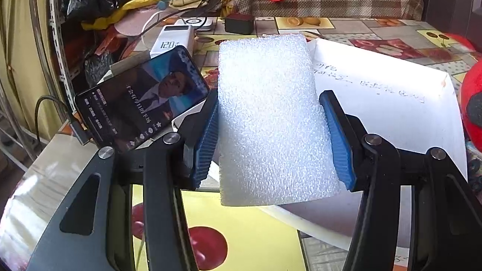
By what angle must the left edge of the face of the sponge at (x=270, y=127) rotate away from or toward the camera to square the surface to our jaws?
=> Turn it toward the camera by 2°.
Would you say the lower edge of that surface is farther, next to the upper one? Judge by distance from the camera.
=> No.
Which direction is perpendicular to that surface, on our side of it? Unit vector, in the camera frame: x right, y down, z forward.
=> [-0.13, -0.19, -0.97]
